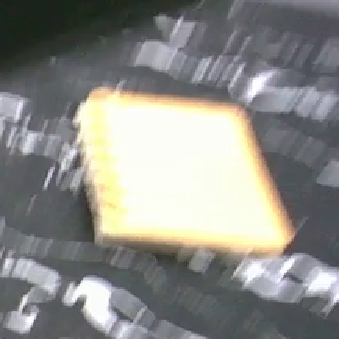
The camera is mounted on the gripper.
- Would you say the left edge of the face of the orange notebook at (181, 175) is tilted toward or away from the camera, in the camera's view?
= Toward
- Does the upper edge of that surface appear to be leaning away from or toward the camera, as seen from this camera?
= Away
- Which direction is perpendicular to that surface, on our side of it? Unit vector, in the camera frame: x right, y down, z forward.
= [0.39, -0.73, -0.56]
